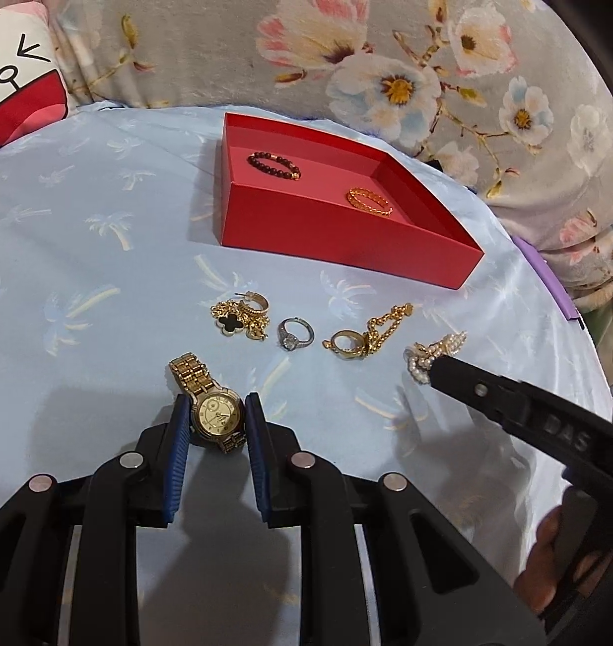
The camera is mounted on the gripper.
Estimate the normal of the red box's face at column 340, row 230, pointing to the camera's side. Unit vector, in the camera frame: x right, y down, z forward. (0.16, 0.78, -0.61)
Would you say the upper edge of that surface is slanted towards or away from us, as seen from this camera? Towards
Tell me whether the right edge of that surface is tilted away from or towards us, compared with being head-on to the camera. Away
